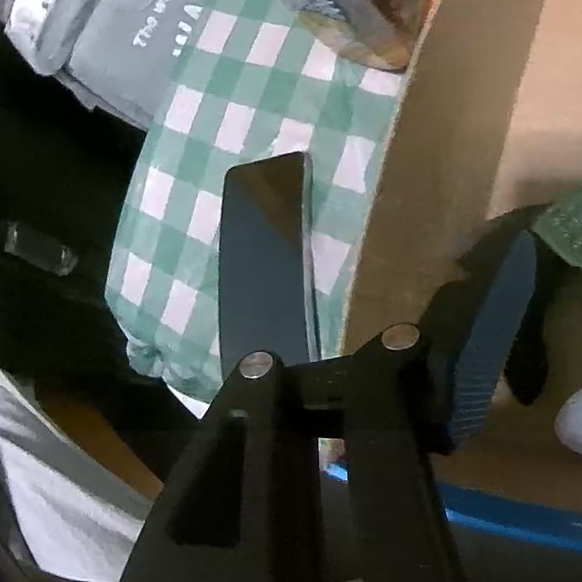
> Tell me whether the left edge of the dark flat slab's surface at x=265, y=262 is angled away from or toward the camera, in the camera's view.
Away from the camera
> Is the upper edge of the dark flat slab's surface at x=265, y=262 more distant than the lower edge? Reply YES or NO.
YES
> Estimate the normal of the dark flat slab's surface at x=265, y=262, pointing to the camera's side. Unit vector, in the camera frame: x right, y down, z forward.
[-0.58, -0.16, -0.80]
